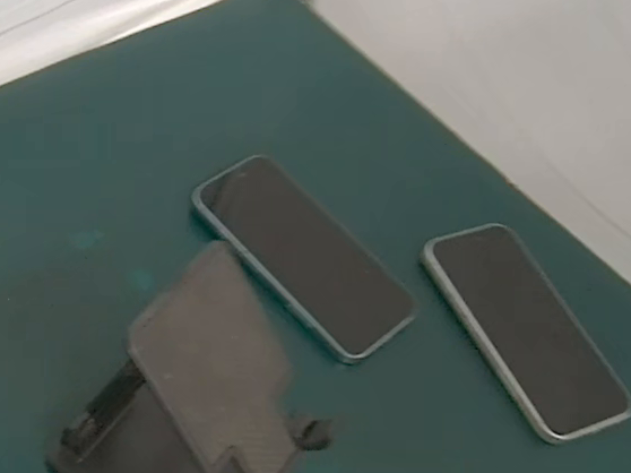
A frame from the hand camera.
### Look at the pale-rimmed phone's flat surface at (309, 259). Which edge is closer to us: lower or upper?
The lower edge

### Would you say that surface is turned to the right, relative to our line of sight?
Yep

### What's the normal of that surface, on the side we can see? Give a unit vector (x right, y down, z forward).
[0.36, -0.66, -0.66]

